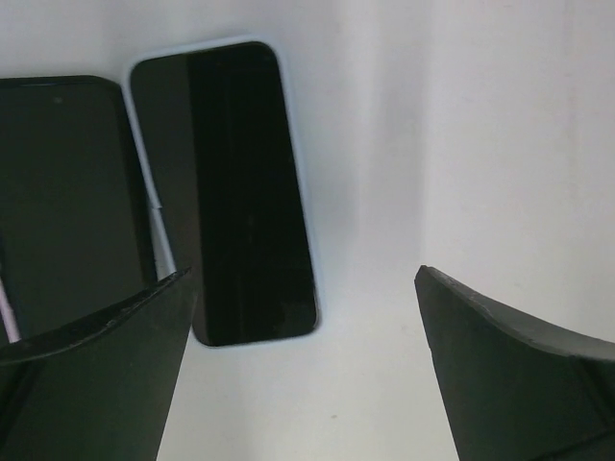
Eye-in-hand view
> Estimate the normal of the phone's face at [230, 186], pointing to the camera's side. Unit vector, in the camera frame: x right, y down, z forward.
x=0.04, y=0.24, z=-0.97
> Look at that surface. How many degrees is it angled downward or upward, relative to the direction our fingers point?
36 deg up.
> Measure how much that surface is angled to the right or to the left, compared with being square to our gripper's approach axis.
3 deg right.
